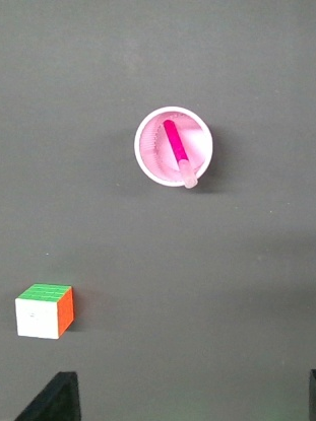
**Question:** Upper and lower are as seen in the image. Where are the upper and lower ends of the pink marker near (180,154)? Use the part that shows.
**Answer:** (167,119) and (192,187)

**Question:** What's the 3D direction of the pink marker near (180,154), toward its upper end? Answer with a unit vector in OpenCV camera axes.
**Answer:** (-0.30, -0.89, 0.35)

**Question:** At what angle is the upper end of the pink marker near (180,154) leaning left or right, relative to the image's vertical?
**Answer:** 21 degrees left

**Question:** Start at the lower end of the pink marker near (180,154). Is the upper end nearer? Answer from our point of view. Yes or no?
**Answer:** no

